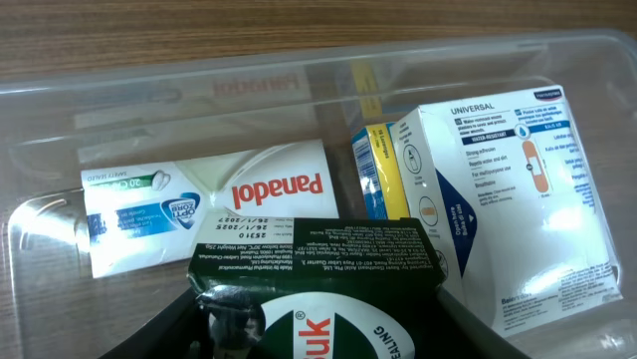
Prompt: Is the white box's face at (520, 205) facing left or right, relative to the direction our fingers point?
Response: Right.

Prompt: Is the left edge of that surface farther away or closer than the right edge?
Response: Closer.

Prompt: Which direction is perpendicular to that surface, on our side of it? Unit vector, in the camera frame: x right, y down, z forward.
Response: [0.14, -0.17, -0.98]

